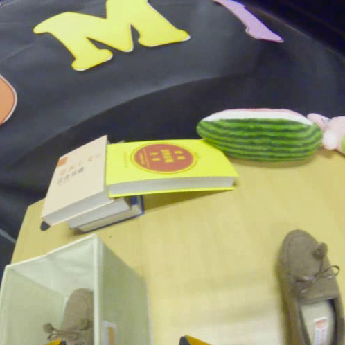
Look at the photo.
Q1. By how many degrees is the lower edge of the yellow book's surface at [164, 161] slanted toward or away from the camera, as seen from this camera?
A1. 58° toward the camera

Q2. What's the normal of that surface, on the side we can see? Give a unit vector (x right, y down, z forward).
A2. (0.06, -0.82, -0.57)

